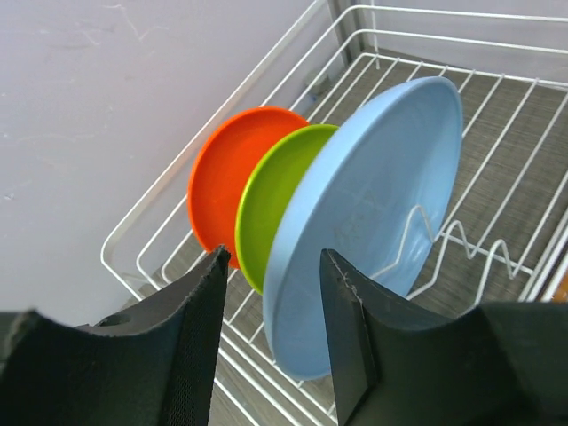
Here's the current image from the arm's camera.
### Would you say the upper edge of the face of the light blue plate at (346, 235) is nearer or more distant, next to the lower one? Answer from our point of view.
Nearer

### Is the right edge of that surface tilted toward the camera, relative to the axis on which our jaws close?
No

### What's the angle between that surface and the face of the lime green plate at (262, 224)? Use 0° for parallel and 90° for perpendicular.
10 degrees

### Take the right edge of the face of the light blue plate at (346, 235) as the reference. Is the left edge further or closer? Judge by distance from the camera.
Closer

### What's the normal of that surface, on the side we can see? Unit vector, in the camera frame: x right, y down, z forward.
[0.74, 0.34, -0.58]

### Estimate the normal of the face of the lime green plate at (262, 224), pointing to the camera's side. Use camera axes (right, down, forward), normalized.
[0.68, 0.22, -0.70]

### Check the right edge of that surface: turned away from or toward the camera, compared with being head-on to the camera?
Away from the camera

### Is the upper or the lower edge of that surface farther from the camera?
The lower edge

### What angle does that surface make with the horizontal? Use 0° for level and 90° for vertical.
78 degrees

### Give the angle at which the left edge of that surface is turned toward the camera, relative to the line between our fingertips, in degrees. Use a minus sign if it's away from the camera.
42

